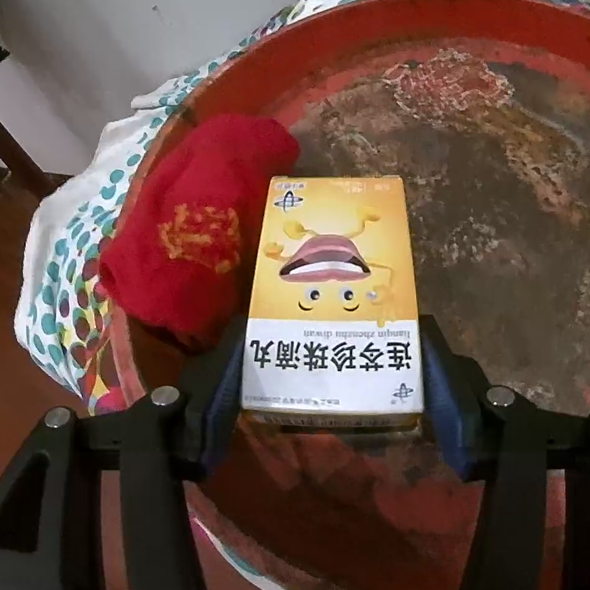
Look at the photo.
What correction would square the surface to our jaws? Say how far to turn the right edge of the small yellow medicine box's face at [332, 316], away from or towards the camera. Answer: Turn it away from the camera by 4°
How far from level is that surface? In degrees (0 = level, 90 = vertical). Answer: 7°
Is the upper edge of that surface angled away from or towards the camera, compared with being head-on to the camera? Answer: Away
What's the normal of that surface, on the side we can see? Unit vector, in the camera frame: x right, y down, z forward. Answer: (-0.14, -0.41, -0.90)
